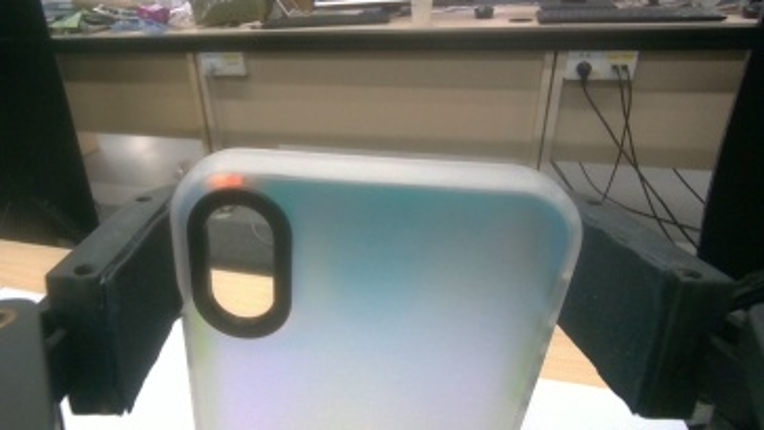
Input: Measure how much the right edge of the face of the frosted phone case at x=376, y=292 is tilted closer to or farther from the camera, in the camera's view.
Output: Farther by 4°.
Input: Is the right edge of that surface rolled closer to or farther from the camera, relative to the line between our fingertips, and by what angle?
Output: Closer by 3°.
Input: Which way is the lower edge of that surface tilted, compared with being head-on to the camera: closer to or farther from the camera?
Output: Farther.
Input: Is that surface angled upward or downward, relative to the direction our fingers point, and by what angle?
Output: Down by 3°.
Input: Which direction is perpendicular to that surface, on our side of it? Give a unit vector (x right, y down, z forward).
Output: (0.08, 0.43, -0.90)
